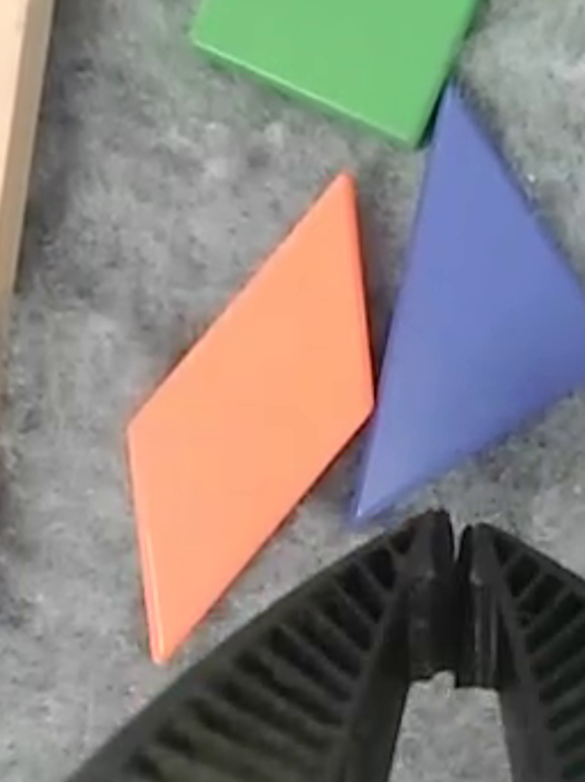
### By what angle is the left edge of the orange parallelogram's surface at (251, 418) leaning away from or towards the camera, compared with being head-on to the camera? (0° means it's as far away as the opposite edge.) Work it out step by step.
Normal (right, down, forward): (-0.16, 0.04, -0.99)
Result: 12° away.

